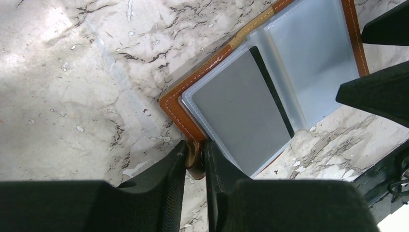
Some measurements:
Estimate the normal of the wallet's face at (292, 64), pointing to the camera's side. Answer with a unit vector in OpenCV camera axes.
(0.27, 0.31, -0.91)
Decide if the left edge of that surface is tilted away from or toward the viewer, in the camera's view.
toward the viewer
